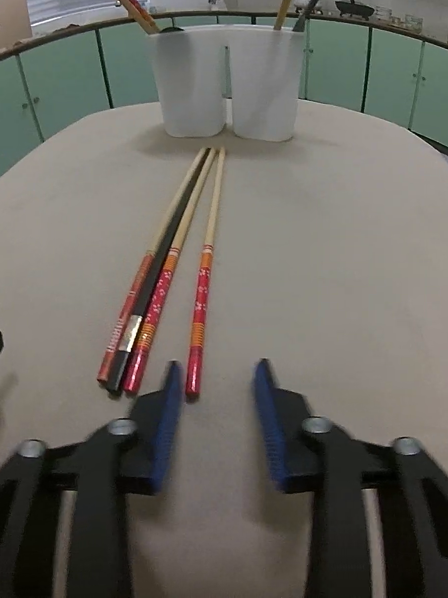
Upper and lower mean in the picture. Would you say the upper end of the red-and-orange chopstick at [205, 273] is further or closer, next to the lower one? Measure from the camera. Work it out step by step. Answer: Ends: upper [222, 147]; lower [189, 399]
Axis, lower to upper (right, down, forward): (0.06, -0.78, 0.63)
Result: Further.
